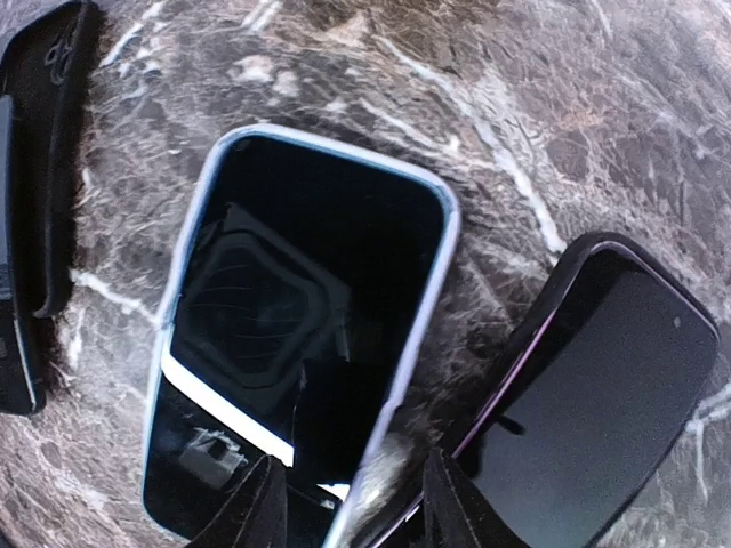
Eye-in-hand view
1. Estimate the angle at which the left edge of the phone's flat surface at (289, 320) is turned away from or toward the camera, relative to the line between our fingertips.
away by 6°
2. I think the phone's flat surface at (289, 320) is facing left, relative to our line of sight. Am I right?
yes
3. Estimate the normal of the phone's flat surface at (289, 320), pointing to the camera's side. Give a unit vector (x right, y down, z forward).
x=-0.09, y=0.02, z=-1.00
